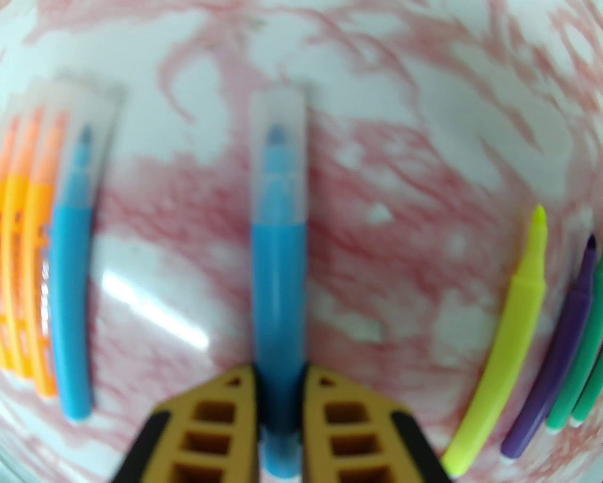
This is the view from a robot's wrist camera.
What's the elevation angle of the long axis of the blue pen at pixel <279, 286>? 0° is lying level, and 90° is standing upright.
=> 2 degrees
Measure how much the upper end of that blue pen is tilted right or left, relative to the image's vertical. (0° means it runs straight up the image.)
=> 0 degrees
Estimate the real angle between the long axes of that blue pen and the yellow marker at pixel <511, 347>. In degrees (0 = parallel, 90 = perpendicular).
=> 7 degrees
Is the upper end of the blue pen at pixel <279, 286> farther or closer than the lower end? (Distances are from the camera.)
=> closer
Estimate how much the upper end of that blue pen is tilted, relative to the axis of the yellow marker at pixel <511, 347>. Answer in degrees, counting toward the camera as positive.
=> -1
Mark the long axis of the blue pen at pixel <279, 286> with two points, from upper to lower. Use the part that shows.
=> <280, 86> and <279, 477>
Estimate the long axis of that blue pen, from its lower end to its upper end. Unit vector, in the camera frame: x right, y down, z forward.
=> x=0.01, y=-1.00, z=-0.10
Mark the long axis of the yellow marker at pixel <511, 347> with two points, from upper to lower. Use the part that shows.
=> <540, 205> and <447, 474>
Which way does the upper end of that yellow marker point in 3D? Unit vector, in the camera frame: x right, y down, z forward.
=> x=0.14, y=-0.99, z=-0.11
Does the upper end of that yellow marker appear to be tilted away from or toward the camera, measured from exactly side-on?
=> toward
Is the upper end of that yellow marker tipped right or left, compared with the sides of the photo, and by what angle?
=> 19 degrees right
